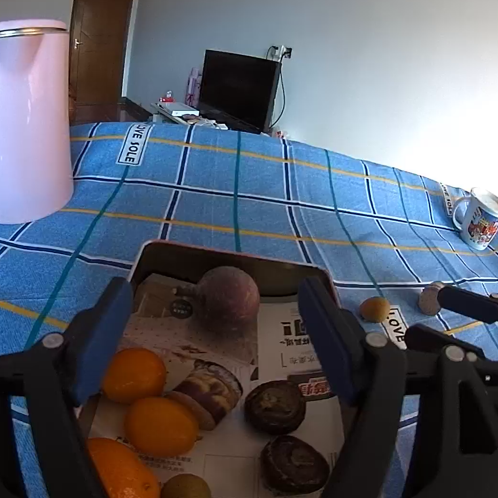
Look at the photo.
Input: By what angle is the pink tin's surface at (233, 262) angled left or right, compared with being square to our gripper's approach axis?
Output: Left by 7 degrees
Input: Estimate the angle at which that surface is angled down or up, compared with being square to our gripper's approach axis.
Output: Down by 15 degrees
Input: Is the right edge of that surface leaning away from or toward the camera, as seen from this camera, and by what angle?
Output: Toward by 4 degrees
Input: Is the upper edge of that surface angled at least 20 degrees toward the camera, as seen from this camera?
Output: Yep
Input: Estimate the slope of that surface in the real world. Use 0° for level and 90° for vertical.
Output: 89 degrees
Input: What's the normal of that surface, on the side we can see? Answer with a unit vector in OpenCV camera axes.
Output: [0.00, 0.63, -0.78]
